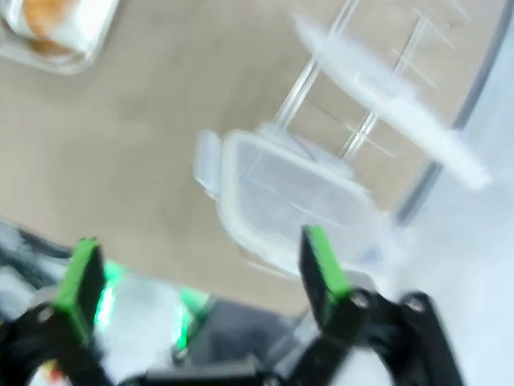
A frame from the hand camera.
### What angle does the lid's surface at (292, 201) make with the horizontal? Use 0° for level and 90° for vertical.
80 deg

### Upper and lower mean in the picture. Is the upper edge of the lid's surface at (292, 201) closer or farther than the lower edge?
farther

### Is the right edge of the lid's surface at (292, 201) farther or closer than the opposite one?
farther

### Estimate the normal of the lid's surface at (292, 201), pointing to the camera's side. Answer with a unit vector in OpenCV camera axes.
[0.55, -0.68, -0.48]

